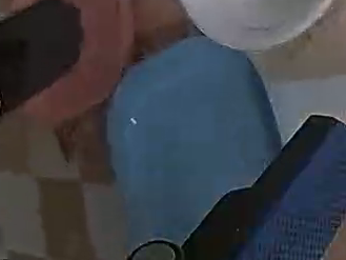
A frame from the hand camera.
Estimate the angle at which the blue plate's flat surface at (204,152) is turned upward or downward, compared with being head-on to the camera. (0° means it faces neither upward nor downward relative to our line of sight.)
Down by 5 deg
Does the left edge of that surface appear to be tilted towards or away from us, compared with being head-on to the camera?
Away
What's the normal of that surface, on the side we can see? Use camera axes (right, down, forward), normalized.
(-0.63, 0.04, -0.78)
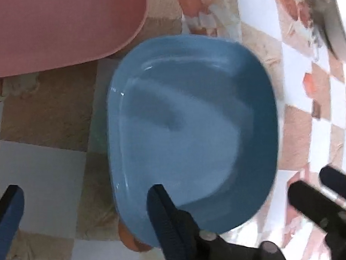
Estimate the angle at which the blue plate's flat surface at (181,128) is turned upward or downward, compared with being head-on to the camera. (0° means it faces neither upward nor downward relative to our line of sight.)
Down by 3 deg
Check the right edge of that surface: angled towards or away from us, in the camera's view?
Away
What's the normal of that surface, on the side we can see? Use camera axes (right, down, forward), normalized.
(0.42, 0.06, -0.90)
